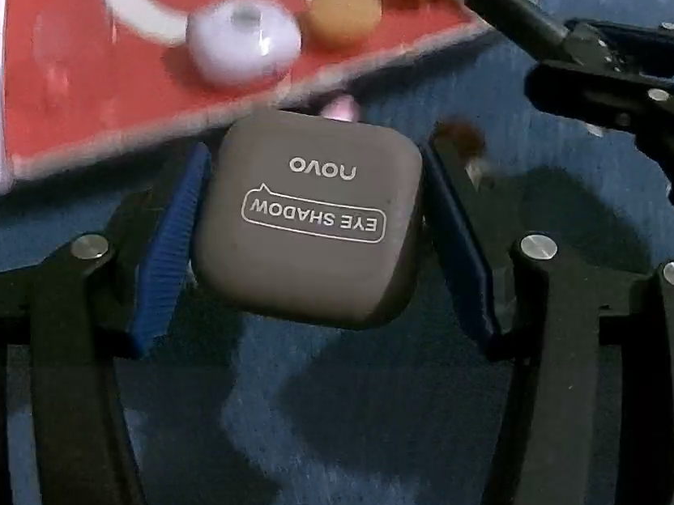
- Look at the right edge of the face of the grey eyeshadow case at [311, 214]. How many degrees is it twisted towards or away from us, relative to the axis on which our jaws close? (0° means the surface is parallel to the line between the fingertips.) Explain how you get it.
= Normal (right, down, forward): [0.10, -0.26, -0.96]
Line between the fingertips: [1.00, -0.01, 0.06]
Result: Away by 2 degrees
